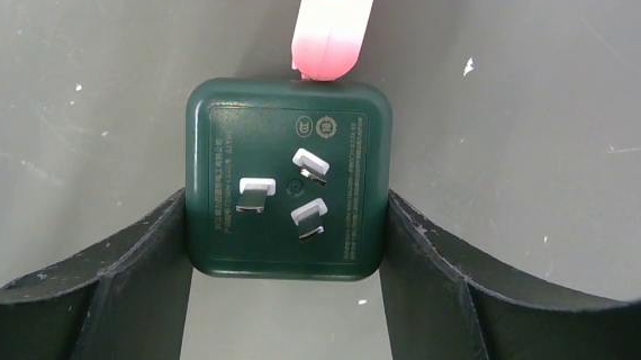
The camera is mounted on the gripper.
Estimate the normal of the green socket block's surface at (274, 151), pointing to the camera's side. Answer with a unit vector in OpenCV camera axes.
[0.04, 0.19, -0.98]
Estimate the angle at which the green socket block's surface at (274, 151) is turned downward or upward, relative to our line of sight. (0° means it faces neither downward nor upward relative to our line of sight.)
7° down.
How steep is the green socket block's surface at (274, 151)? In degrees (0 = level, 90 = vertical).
5°.
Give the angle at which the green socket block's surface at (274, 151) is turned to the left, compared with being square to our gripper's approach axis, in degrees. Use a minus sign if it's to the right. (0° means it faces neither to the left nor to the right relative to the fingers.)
2
